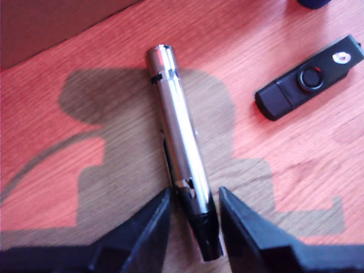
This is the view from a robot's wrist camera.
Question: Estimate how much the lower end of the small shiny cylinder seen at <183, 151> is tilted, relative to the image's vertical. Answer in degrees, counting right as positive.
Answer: 14

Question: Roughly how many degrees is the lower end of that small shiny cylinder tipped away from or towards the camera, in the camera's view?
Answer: 6° towards the camera

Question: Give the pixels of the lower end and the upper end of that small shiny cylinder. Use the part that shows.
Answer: <211, 260> and <155, 45>

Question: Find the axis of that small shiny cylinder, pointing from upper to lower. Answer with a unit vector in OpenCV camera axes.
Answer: (0.25, 0.96, -0.14)

